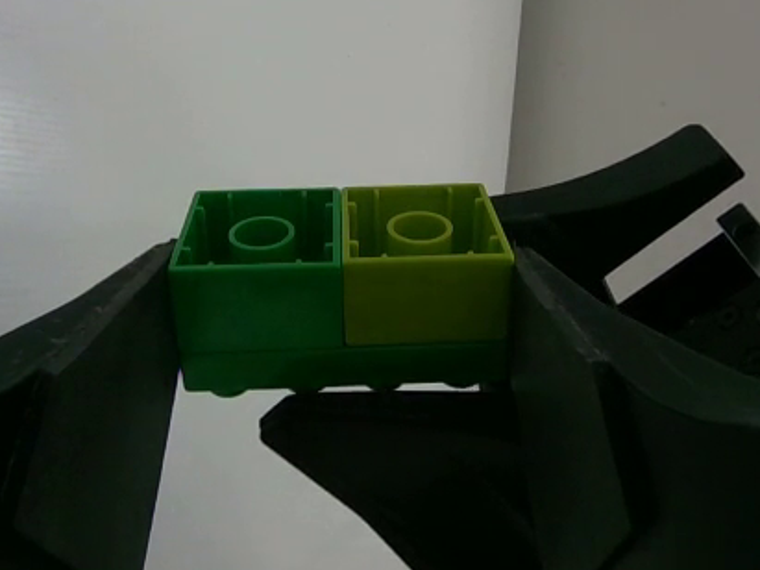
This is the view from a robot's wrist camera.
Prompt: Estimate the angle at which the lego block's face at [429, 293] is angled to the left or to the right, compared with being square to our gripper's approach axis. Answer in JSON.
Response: {"direction": "right", "degrees": 4}

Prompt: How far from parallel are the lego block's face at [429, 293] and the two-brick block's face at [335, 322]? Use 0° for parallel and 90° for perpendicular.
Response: 1 degree

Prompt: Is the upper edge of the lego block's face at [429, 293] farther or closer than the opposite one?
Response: closer

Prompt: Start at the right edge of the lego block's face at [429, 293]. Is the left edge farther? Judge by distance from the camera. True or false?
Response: false

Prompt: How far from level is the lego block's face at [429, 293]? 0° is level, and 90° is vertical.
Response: 57 degrees

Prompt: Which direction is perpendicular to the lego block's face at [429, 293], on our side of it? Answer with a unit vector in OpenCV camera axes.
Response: x=0.07, y=0.52, z=-0.85

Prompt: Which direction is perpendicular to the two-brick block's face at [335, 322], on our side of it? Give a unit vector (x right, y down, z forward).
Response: x=0.07, y=0.53, z=-0.84

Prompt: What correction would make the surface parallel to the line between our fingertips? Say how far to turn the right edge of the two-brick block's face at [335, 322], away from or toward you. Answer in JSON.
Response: {"turn": "toward", "degrees": 4}

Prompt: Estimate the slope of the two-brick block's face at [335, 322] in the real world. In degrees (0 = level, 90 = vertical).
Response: 57 degrees

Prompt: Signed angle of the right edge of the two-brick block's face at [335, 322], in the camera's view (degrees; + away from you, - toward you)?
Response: 1

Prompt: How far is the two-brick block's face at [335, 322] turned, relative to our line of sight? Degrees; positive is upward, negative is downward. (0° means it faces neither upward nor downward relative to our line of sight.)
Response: -35

